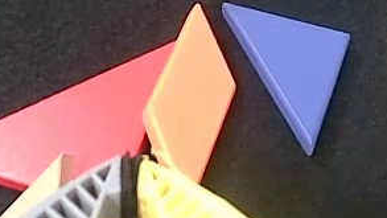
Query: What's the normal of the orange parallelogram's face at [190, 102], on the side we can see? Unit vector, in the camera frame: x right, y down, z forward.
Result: (0.64, -0.27, -0.72)
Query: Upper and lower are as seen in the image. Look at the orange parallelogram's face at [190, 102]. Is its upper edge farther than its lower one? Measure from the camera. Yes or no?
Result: Yes
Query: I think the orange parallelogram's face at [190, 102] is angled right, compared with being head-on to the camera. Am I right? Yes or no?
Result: Yes
